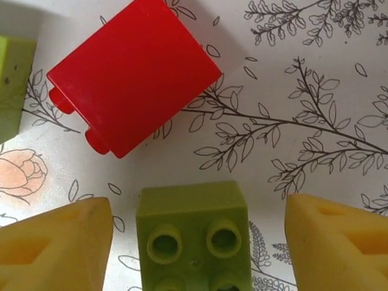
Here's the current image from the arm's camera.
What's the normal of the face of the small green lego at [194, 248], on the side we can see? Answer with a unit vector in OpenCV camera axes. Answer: (0.02, 0.25, -0.97)
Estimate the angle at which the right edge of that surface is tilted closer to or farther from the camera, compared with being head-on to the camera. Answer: Farther from the camera by 2 deg
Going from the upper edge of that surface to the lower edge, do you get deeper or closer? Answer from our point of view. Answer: Deeper
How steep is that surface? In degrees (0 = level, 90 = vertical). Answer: 2 deg
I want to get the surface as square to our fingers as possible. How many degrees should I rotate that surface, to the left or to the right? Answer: Turn it to the left by 1 deg
